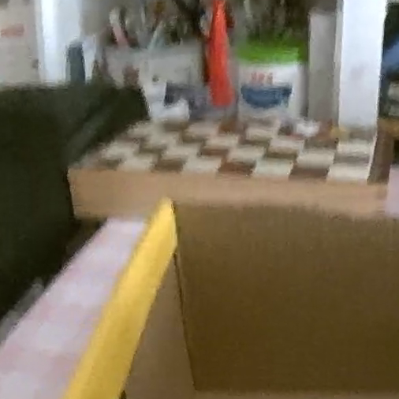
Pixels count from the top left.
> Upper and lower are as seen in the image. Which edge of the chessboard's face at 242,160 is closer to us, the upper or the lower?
lower
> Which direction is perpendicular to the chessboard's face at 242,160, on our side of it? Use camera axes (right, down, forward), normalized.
[-0.10, -0.90, -0.43]
